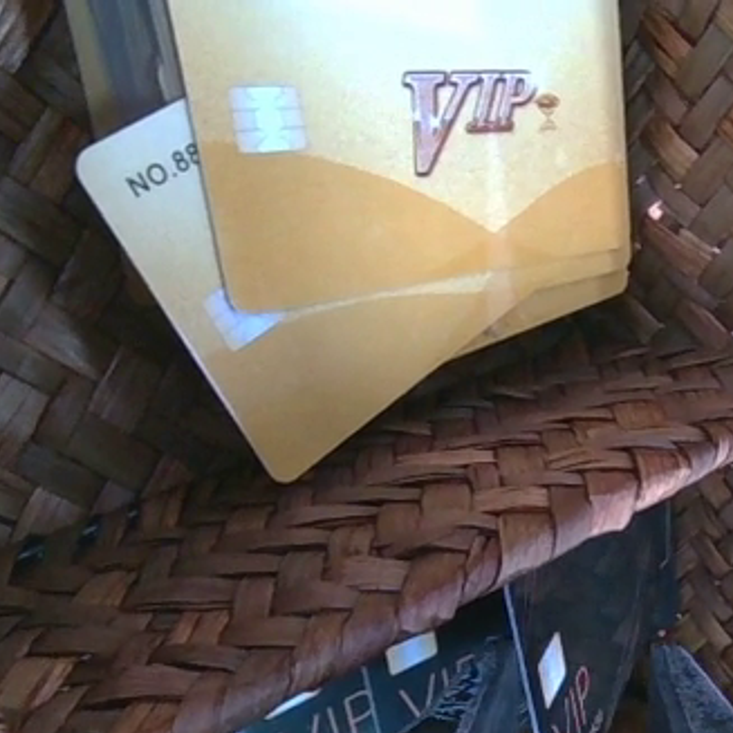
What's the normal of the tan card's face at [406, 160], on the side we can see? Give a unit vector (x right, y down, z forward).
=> x=0.53, y=0.10, z=-0.84
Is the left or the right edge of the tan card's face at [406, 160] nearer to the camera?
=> left
